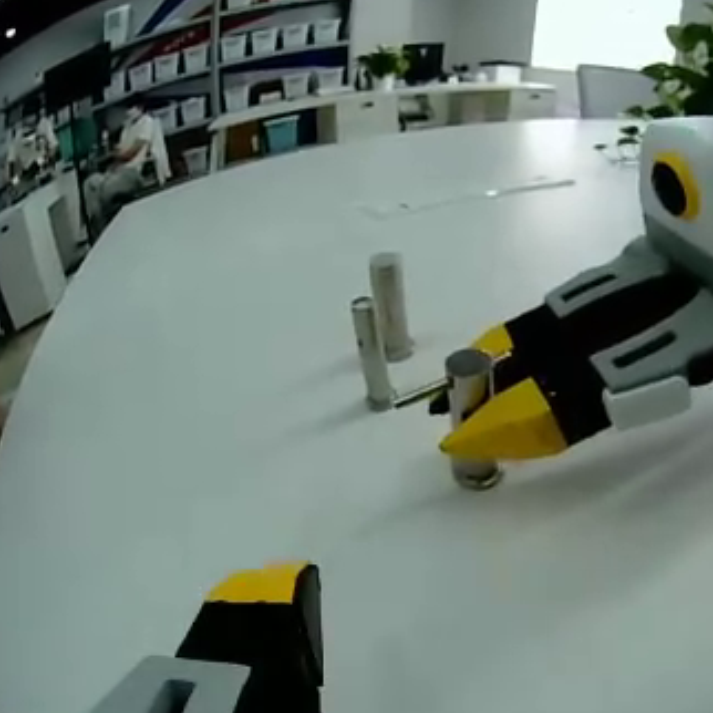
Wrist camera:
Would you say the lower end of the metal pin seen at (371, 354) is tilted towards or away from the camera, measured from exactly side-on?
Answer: away
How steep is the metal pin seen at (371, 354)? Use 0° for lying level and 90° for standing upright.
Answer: 89°
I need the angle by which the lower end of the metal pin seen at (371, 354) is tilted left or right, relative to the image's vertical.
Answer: right by 12°
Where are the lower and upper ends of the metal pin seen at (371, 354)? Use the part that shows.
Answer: (384, 410) and (360, 297)
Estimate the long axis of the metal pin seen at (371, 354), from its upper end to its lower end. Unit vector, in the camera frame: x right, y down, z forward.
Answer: x=0.20, y=0.80, z=0.57
